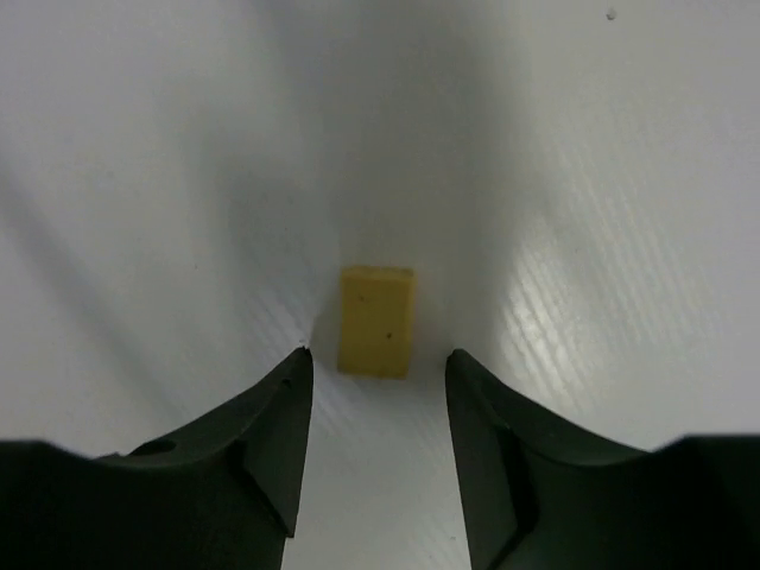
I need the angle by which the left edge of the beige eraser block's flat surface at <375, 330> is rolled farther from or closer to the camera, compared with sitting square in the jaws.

6 degrees farther

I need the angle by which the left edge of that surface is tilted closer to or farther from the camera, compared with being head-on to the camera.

7 degrees farther

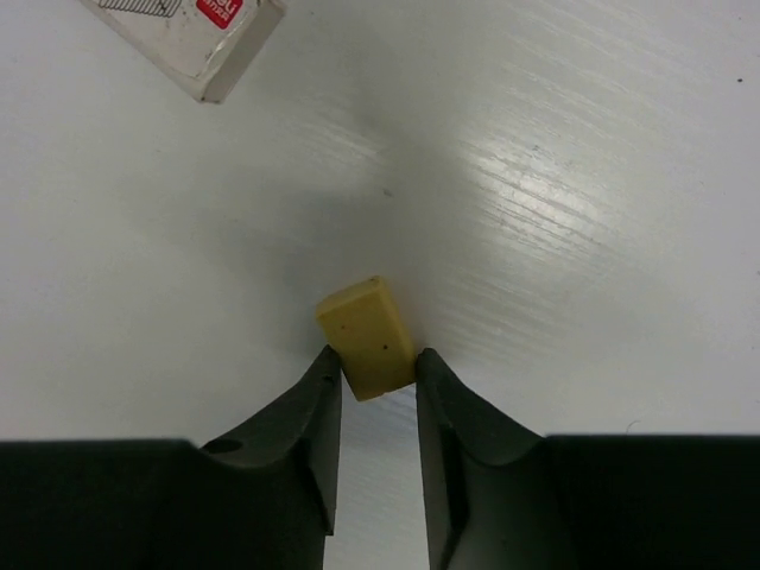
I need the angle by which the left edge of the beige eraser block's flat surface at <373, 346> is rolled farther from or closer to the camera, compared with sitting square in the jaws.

2 degrees farther

